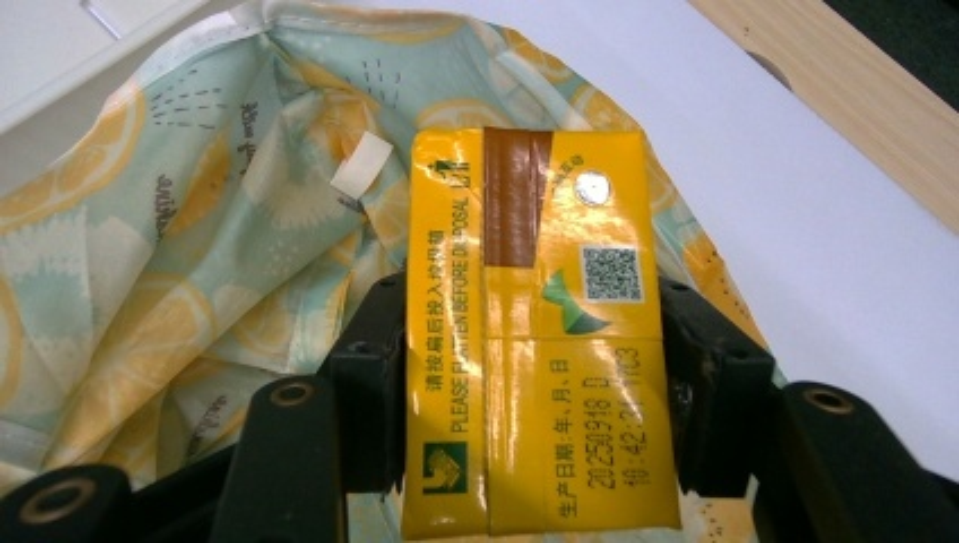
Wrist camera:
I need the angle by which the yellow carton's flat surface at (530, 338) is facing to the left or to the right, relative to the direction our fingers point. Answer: 1 degree to the right.
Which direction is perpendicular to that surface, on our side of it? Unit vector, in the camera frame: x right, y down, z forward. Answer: (0.03, -0.26, -0.96)
